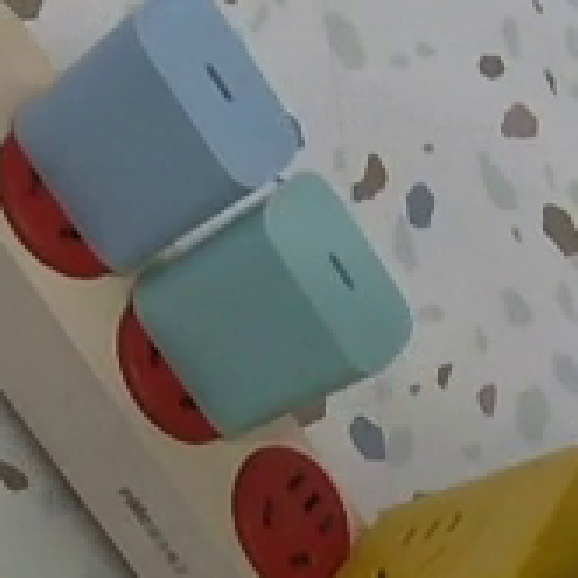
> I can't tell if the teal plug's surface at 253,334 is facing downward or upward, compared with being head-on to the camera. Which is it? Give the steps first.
Normal (right, down, forward): (-0.43, 0.40, -0.81)
Result: Down.
